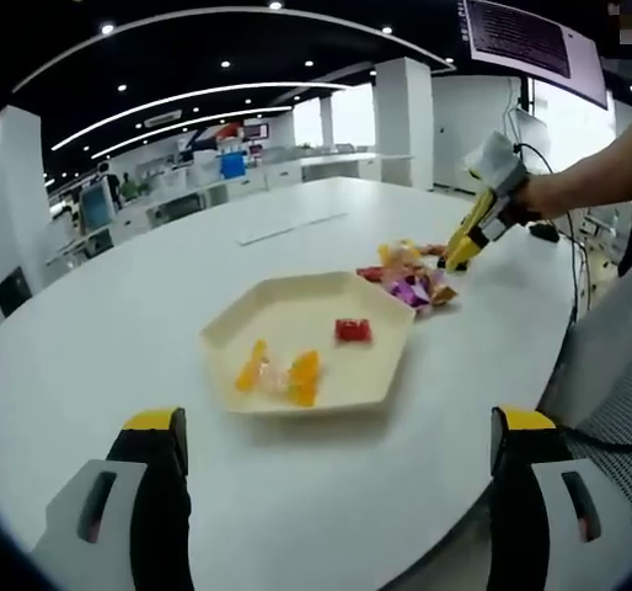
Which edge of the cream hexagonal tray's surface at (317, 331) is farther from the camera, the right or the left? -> Left
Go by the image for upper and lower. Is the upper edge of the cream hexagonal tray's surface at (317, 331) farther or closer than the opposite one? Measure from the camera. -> Farther
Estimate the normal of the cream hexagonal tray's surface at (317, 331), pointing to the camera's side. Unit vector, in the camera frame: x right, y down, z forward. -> x=-0.10, y=-0.83, z=-0.55
